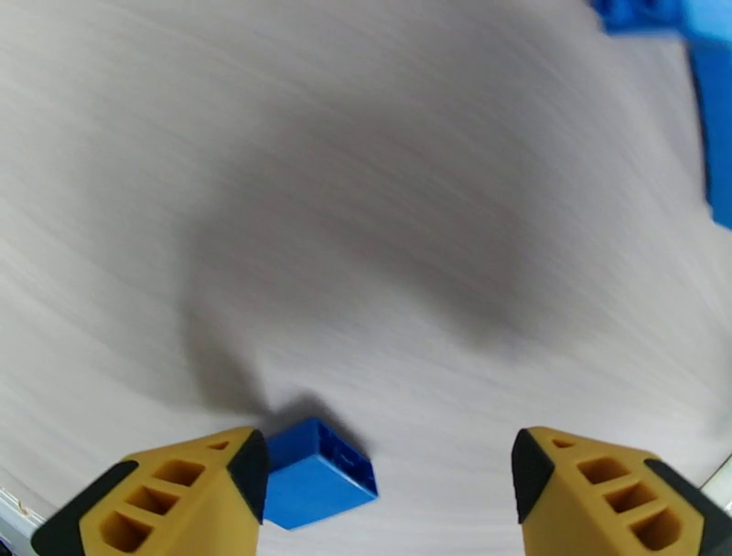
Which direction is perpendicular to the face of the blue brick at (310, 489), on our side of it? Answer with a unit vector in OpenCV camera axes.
x=0.11, y=0.40, z=-0.91

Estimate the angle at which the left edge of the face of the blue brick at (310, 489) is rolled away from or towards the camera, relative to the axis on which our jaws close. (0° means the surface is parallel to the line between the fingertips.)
Towards the camera by 7 deg

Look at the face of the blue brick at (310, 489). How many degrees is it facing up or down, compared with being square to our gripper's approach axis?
Up by 5 deg

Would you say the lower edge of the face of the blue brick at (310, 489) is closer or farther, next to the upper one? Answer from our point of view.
Farther

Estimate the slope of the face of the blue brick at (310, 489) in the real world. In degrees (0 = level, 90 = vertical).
2 deg

